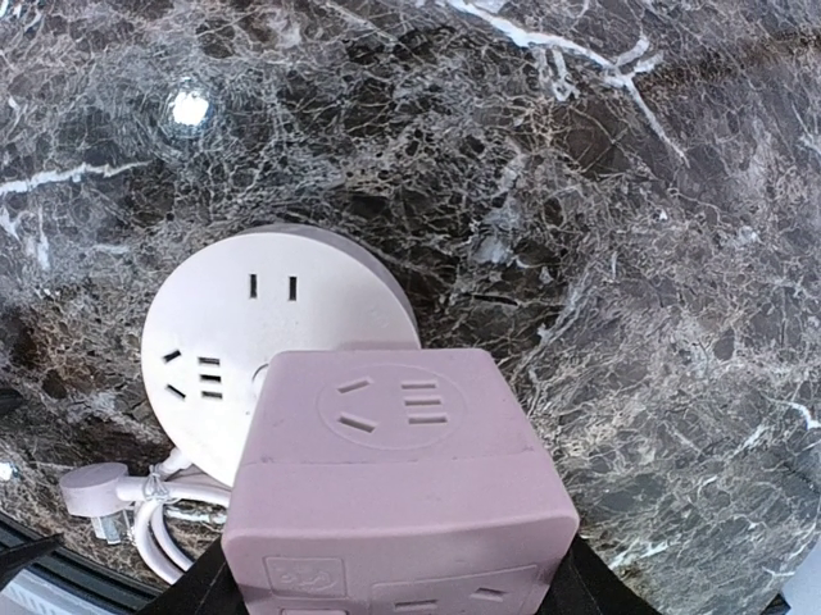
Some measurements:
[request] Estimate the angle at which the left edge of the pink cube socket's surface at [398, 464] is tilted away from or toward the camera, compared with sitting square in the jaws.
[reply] toward by 4°
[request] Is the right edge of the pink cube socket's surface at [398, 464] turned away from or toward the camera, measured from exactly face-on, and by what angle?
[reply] away by 5°
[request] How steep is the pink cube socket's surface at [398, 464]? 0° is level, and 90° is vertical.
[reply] 82°
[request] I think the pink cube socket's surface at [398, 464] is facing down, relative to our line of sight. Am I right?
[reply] no
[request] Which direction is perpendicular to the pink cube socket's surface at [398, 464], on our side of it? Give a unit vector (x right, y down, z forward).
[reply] (0.07, -0.92, -0.39)
